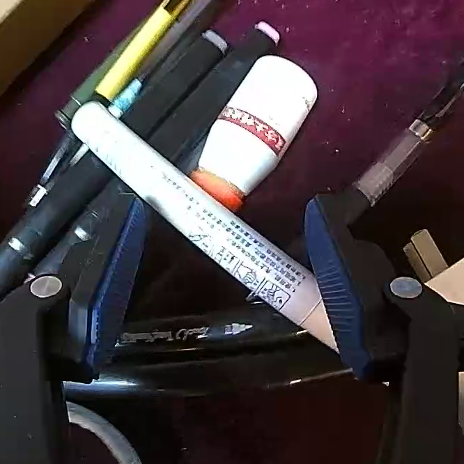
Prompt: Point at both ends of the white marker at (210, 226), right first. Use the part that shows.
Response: (349, 333) and (79, 108)

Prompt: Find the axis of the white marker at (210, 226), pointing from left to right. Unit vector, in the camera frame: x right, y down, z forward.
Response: [0.75, 0.63, -0.20]

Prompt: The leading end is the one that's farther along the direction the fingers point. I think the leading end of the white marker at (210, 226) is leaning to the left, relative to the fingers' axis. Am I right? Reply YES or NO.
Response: YES

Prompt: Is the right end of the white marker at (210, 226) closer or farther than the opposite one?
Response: Closer

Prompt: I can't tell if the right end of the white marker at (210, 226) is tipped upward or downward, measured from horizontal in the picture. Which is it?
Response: Down

